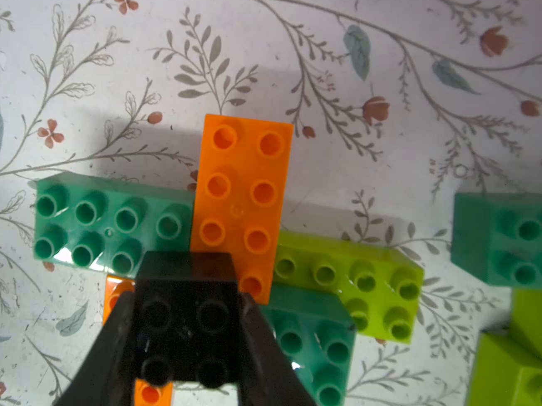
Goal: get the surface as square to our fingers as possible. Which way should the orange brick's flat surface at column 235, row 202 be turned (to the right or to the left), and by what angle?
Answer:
turn it 5° to the right
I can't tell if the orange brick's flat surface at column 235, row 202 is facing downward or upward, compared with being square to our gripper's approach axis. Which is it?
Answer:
upward
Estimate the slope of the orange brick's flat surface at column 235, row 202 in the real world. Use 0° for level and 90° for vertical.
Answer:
2°
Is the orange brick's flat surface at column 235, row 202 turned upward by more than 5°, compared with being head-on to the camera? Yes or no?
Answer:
no
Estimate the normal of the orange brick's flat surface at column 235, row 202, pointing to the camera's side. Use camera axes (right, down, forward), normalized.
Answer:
[0.20, 0.24, -0.95]
